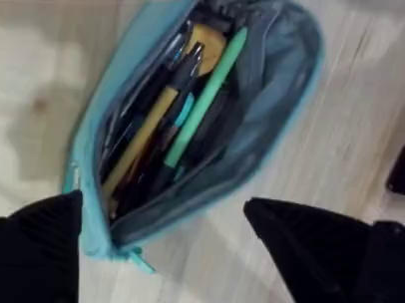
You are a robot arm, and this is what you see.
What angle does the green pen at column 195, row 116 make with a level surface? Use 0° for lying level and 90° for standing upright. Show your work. Ends: upper column 245, row 27; lower column 153, row 193
Axis, lower to upper (right, down, forward): x=0.47, y=-0.88, z=-0.01
Up: x=0.32, y=0.23, z=-0.92
Result: 2 deg
